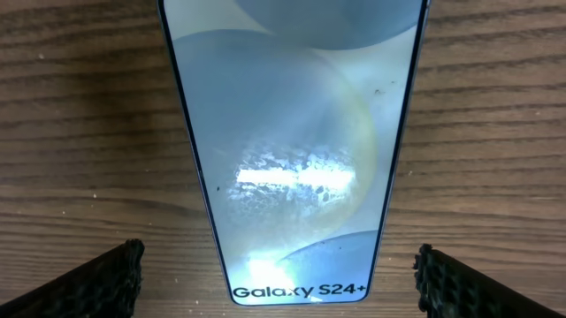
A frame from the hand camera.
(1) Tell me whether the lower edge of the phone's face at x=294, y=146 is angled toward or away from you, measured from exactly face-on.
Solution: away from me
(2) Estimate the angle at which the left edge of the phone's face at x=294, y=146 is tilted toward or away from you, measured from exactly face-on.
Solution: toward me by 3 deg
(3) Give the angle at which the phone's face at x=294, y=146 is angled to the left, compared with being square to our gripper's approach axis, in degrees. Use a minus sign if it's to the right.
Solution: -1
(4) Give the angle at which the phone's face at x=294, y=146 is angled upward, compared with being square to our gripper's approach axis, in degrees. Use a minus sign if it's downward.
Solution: -7
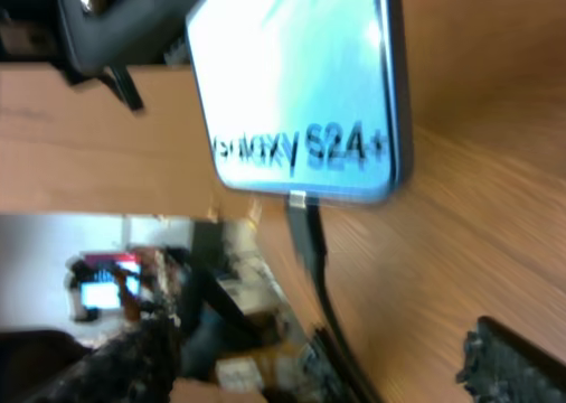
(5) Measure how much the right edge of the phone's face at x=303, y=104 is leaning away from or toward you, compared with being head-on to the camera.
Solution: toward me by 45 deg
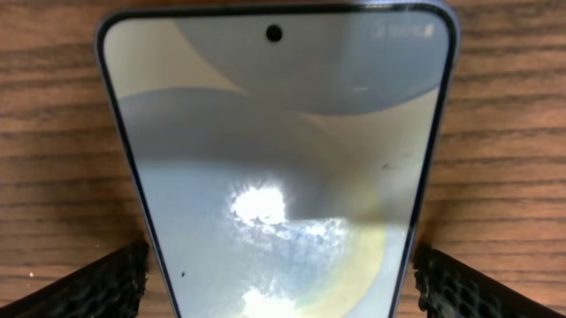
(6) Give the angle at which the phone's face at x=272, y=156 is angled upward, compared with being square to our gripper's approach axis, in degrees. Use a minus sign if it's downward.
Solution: -1
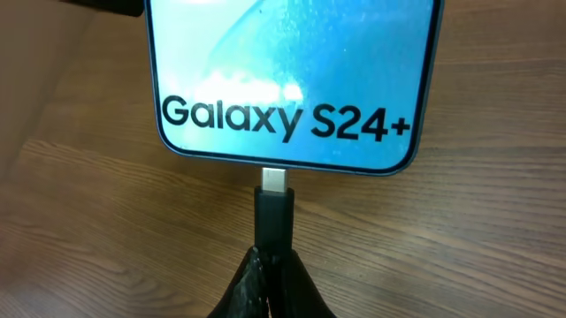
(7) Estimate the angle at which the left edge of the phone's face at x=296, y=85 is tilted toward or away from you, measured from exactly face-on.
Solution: away from me by 7 deg
